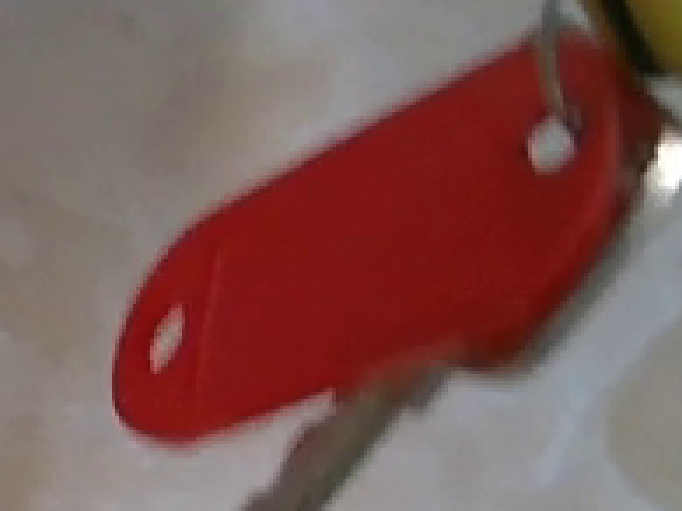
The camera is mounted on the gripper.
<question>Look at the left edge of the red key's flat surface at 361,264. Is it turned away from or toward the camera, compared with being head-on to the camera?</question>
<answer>away</answer>
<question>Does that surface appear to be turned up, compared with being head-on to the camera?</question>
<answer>yes</answer>
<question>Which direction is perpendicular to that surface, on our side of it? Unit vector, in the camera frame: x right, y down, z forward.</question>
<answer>x=-0.70, y=-0.34, z=-0.62</answer>
